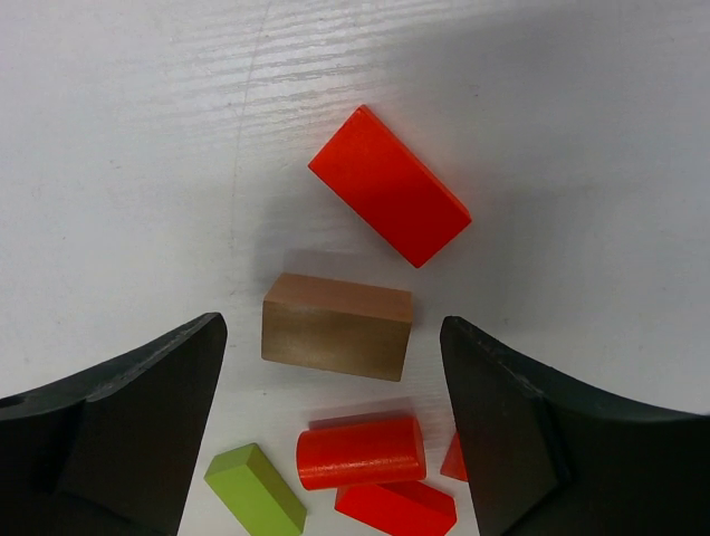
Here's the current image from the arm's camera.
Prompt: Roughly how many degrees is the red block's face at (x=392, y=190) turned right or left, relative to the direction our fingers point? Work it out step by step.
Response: Normal (right, down, forward): x=-0.11, y=0.40, z=-0.91
Fingers: x=0.00, y=-0.76, z=0.65
Result: 8 degrees left.

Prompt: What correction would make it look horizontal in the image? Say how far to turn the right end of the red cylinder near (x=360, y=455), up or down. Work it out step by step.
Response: Ends: right (x=423, y=446); left (x=296, y=464)
Result: Turn it 8 degrees down.

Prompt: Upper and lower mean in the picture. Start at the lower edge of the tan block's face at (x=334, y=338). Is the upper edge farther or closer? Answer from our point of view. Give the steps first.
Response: Normal (right, down, forward): x=-0.10, y=0.34, z=-0.93
Result: Closer.

